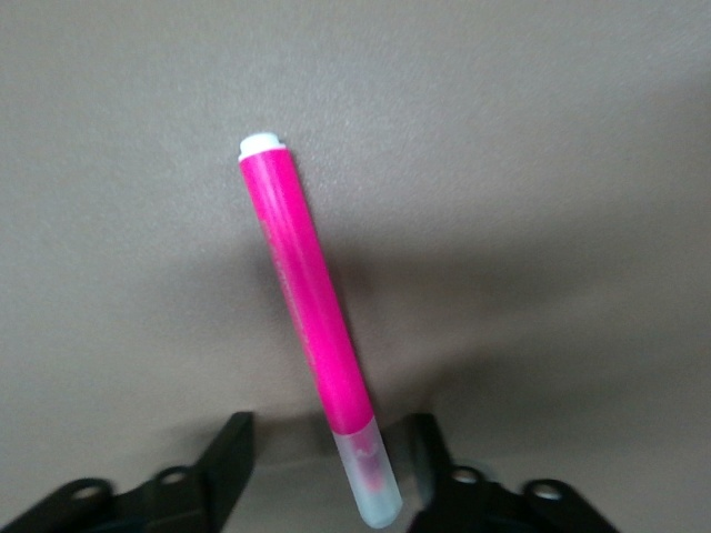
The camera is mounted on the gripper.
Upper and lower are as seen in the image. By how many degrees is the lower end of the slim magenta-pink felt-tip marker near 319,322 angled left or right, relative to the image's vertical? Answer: 19 degrees right
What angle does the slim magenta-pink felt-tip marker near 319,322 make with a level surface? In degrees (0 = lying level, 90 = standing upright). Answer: 0 degrees
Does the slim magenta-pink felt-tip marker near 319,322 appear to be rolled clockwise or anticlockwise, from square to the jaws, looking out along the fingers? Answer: Anticlockwise
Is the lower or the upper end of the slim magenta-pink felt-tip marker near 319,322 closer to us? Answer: Upper
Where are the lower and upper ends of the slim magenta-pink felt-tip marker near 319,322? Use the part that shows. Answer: 390,524 and 254,134
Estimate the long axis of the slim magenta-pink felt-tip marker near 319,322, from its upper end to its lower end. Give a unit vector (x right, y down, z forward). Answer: x=0.30, y=0.94, z=0.17
